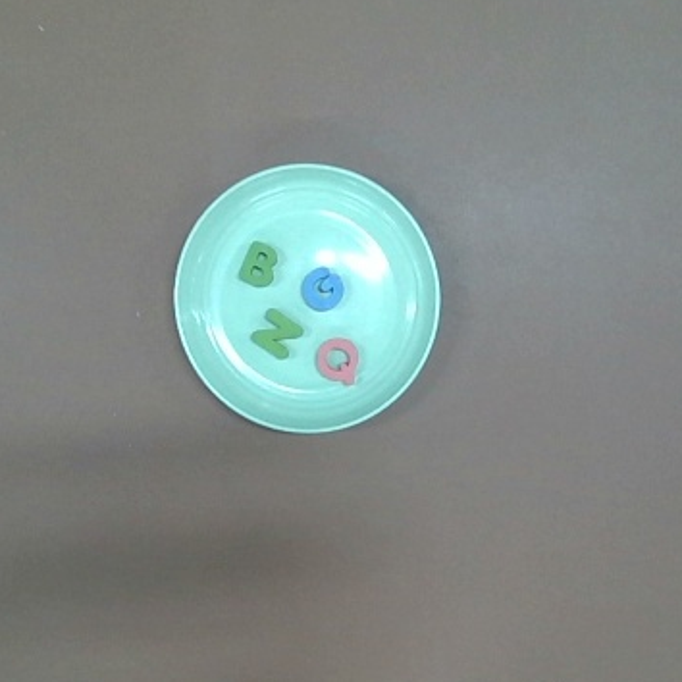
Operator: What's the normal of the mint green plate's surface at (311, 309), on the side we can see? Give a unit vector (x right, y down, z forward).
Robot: [-0.01, 0.03, -1.00]
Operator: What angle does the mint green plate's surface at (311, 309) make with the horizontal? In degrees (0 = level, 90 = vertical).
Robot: 0°
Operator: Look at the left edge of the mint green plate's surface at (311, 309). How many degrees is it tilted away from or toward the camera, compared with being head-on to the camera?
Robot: 3° away
